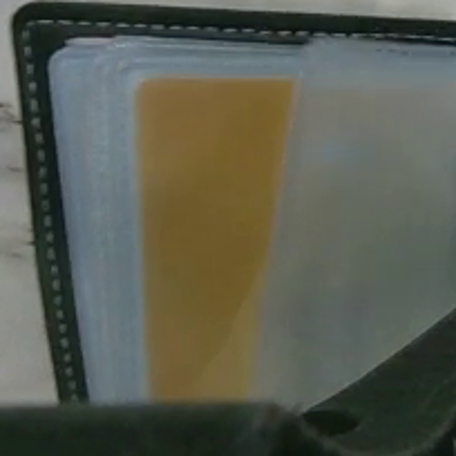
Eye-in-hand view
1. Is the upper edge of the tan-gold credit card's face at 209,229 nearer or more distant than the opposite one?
Nearer.
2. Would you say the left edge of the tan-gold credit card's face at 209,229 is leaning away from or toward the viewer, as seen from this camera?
Away.
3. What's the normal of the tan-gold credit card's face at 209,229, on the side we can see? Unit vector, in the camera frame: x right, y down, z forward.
[-0.40, 0.28, -0.87]
